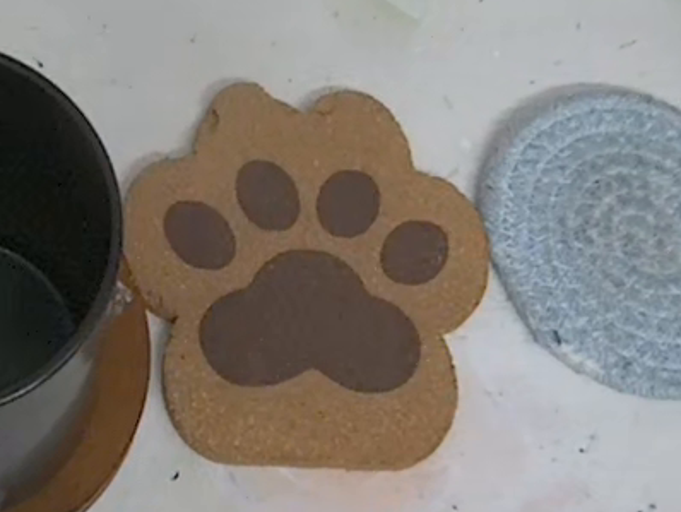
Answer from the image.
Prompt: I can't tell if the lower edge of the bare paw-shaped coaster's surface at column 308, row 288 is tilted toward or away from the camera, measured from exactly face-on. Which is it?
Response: toward

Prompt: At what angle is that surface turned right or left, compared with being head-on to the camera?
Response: right by 13°

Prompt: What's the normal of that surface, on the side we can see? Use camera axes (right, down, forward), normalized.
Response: (0.24, -0.40, -0.88)

